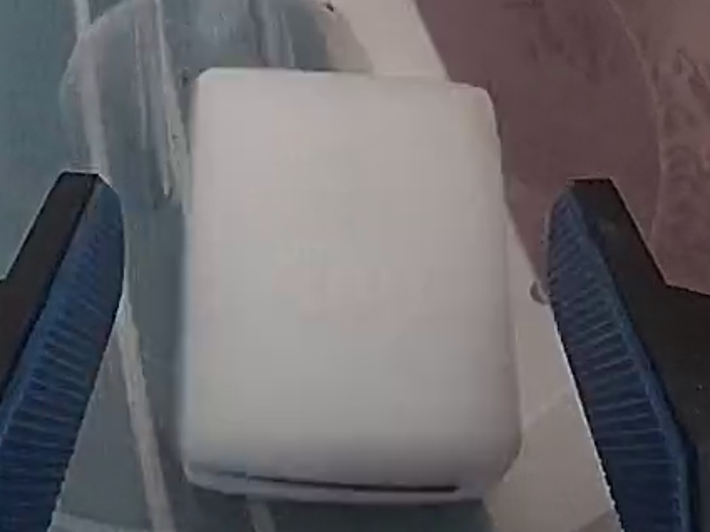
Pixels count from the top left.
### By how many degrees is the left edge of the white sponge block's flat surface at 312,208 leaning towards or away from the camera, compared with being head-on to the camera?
4° away.

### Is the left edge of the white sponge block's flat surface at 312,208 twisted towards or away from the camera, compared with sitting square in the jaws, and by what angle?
3° away.

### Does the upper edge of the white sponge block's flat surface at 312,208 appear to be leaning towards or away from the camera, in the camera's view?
Away.

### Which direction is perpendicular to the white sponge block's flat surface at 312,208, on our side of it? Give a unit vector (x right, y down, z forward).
x=-0.03, y=-0.46, z=-0.89

